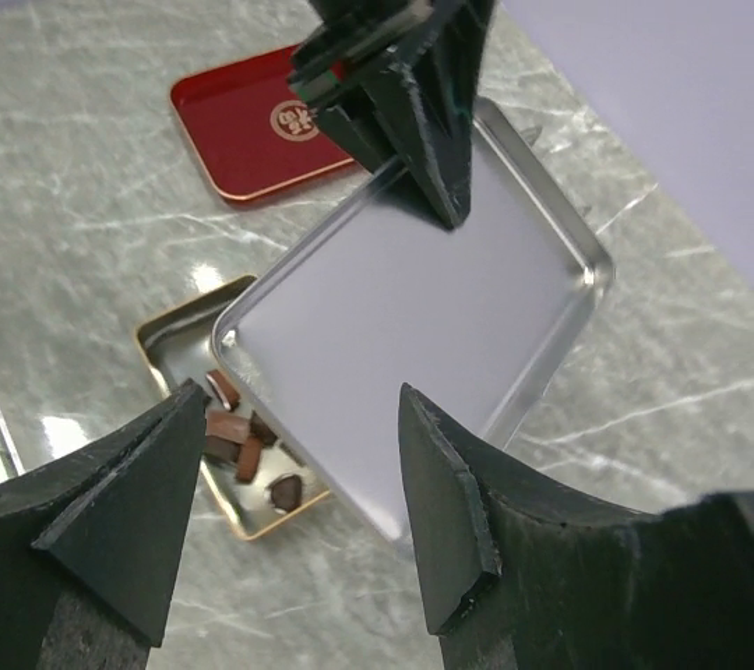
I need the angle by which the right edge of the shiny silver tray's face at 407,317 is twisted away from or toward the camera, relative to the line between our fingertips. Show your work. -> Normal (right, down, forward): x=0.51, y=-0.19, z=-0.84
Line between the fingertips: x=1.00, y=0.00, z=0.09
Result: Away by 26 degrees
